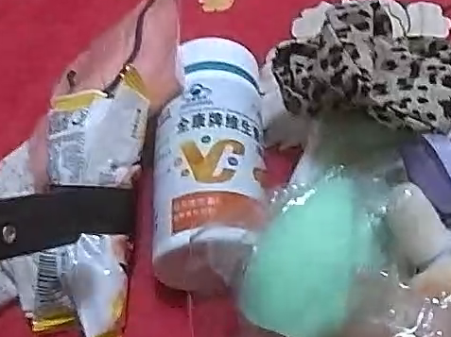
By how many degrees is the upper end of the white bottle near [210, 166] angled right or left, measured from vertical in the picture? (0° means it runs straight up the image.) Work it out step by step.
Ends: upper [229, 39]; lower [197, 293]
Result: 7° right
